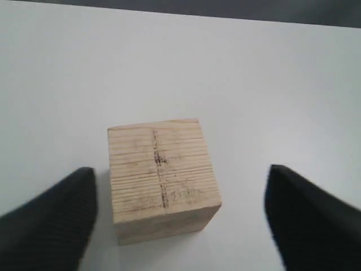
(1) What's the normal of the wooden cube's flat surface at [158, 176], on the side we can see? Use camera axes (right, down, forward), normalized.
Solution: [0.12, -0.52, -0.84]
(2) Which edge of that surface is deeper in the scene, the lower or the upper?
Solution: upper
